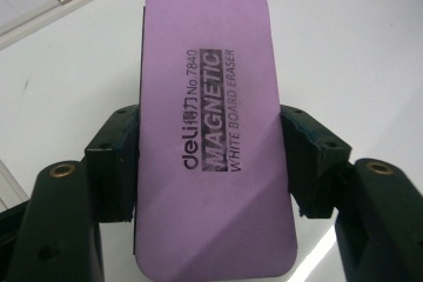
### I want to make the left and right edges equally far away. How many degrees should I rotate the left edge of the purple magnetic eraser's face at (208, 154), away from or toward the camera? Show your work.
Normal (right, down, forward): x=0.11, y=-0.24, z=-0.96
Result: turn it 6° away from the camera

